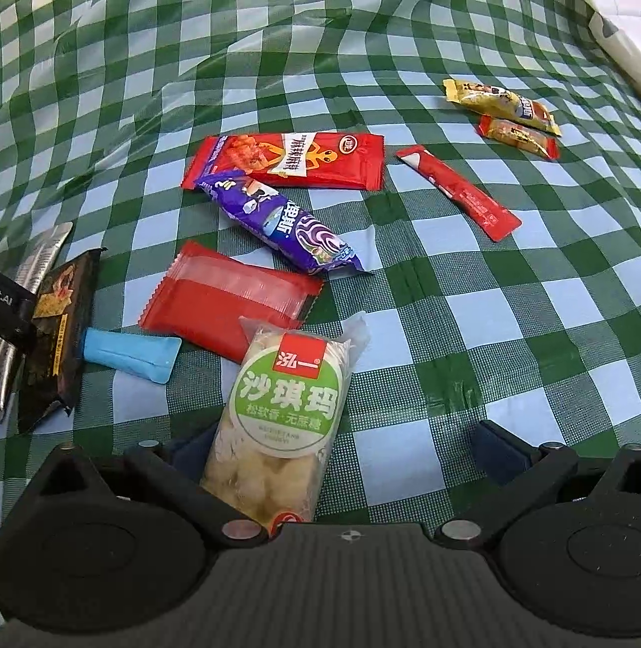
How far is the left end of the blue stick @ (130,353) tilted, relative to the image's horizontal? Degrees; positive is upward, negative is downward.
14
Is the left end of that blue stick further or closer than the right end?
Further
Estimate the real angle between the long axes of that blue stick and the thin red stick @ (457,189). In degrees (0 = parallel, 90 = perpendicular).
47 deg
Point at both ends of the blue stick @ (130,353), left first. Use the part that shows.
(83,341) and (177,365)
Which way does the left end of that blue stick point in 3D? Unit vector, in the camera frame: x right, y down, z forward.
(-0.97, -0.14, 0.20)
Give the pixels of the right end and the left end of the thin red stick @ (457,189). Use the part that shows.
(511,236) and (401,146)
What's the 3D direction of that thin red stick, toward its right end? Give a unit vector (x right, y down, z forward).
(0.51, 0.72, -0.48)
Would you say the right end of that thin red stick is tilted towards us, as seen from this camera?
Yes
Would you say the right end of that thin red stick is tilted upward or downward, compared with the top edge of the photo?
Downward
